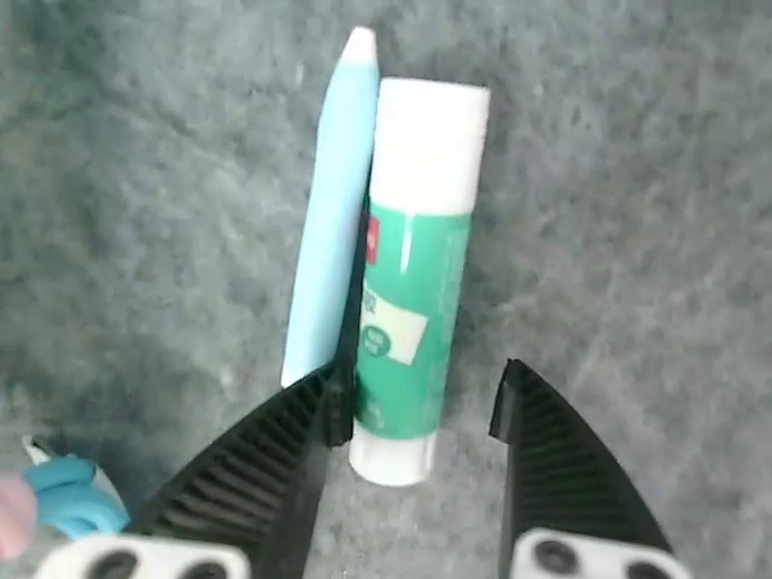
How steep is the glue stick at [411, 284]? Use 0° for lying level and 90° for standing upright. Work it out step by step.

Ends: lower [389, 485]; upper [434, 81]
Axis, upper to lower (right, down, forward): (-0.09, 0.94, 0.34)
Up: (-0.02, 0.30, -0.95)
Result: 2 degrees

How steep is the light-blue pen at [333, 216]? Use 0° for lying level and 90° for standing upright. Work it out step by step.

Ends: lower [304, 389]; upper [363, 27]
Axis, upper to lower (right, down, forward): (-0.19, 0.93, 0.31)
Up: (-0.02, 0.30, -0.95)
Result: 0 degrees

